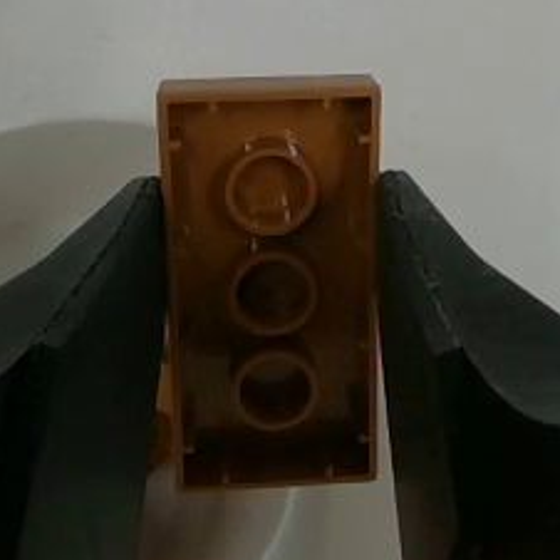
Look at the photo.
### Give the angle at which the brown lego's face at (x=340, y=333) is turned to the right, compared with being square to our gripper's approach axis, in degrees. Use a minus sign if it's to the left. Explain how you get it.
Normal (right, down, forward): x=0.05, y=0.39, z=-0.92
Fingers: x=0.01, y=-0.88, z=0.47
Result: 6

